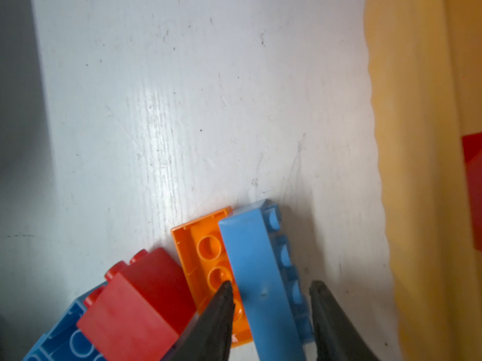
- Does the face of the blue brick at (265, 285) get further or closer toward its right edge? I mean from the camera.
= Closer
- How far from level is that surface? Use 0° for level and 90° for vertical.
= 3°
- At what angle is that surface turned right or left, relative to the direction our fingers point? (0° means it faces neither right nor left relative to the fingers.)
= 9° left
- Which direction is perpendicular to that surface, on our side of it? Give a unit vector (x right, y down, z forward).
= x=-0.26, y=0.06, z=-0.97
